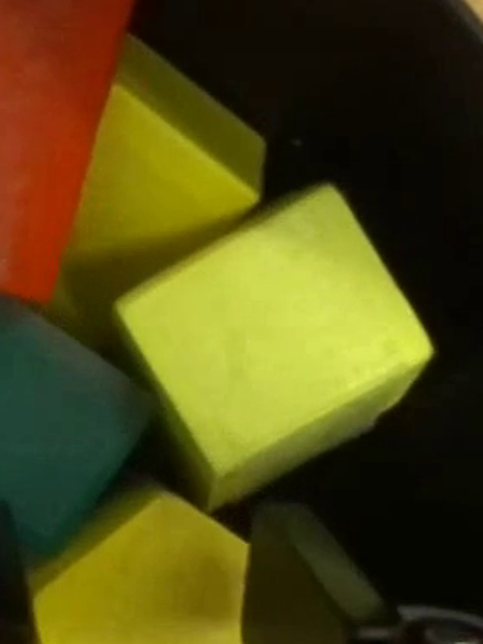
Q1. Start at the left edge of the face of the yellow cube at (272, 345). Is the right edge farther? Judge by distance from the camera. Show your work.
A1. Normal (right, down, forward): (0.20, -0.14, -0.97)
Result: Yes.

